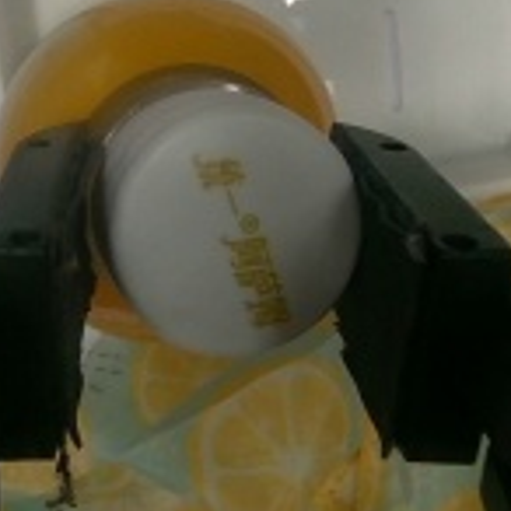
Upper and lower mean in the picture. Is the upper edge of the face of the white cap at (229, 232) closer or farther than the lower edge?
closer

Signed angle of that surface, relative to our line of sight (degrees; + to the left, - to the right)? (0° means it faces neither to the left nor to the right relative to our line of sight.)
-11

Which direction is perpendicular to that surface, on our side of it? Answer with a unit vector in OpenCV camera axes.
(0.22, 0.19, -0.96)

